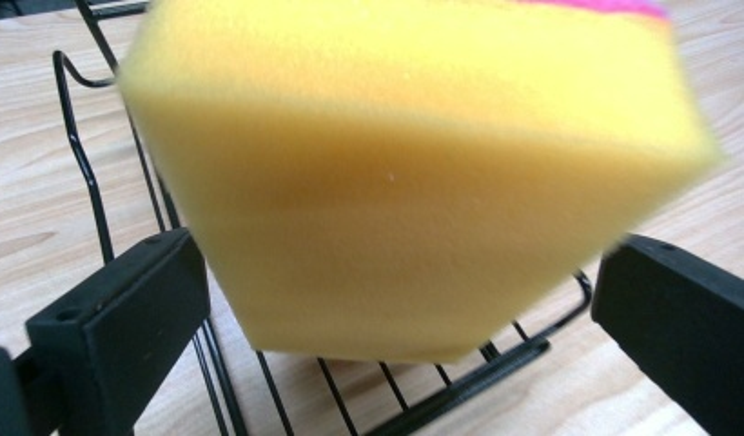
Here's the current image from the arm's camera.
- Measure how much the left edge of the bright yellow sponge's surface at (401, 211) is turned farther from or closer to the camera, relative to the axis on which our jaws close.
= 2 degrees farther
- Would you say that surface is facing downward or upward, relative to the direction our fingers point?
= Down
